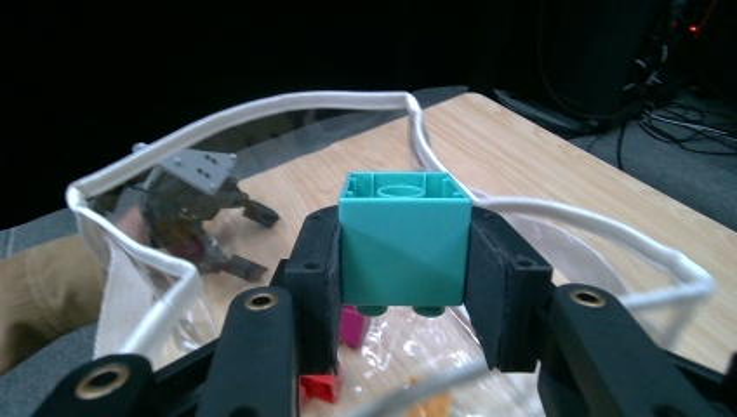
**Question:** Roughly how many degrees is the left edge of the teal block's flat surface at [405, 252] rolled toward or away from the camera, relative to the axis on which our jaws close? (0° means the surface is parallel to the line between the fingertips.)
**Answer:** Away by 2 degrees.

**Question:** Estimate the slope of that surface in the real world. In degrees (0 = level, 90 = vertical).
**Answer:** 59 degrees.

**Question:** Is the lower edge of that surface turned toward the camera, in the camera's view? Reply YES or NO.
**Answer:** NO

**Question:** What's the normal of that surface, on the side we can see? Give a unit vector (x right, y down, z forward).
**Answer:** x=-0.02, y=0.22, z=-0.98

